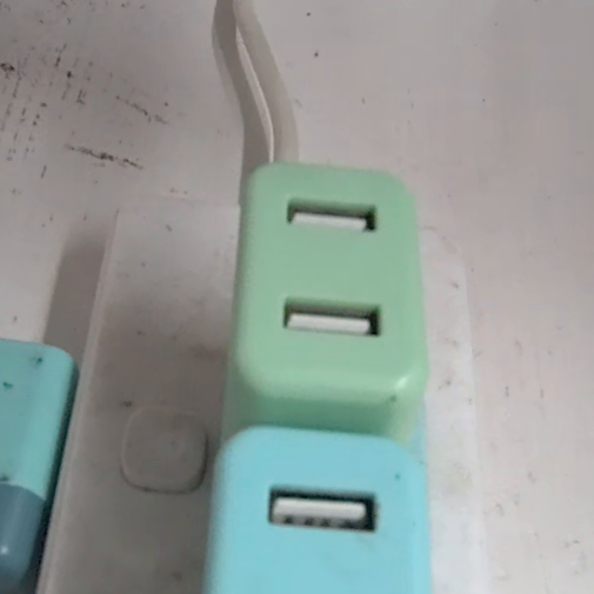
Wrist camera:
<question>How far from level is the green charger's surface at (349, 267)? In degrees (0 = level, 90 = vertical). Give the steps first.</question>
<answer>Normal (right, down, forward): [0.10, -0.66, -0.74]
Up: [0.11, -0.64, -0.76]
Result: 2 degrees</answer>
